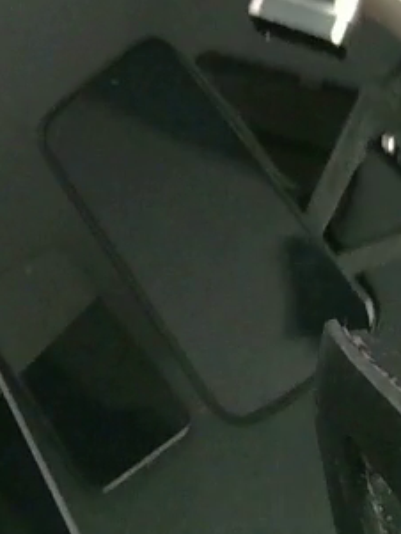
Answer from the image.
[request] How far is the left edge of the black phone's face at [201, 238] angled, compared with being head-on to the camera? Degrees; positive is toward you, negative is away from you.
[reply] -12
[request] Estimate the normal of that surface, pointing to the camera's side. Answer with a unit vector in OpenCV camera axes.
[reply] x=-0.21, y=0.05, z=-0.98
